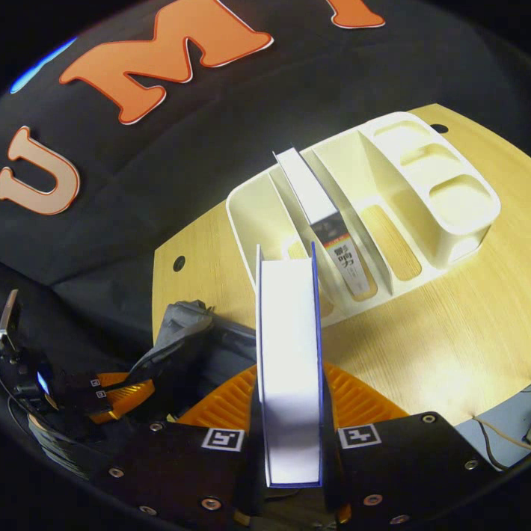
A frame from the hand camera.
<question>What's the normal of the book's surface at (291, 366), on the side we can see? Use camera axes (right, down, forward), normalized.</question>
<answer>(-0.13, -0.44, -0.89)</answer>
